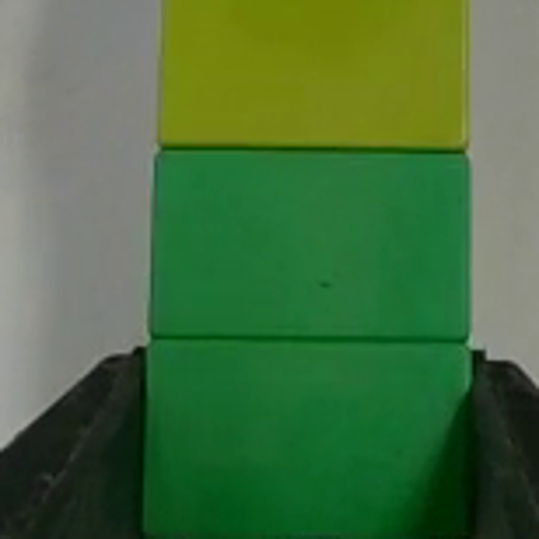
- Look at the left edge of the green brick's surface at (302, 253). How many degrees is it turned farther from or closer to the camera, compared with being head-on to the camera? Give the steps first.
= Normal (right, down, forward): x=-0.04, y=-0.15, z=-0.99
Result: 1° farther from the camera
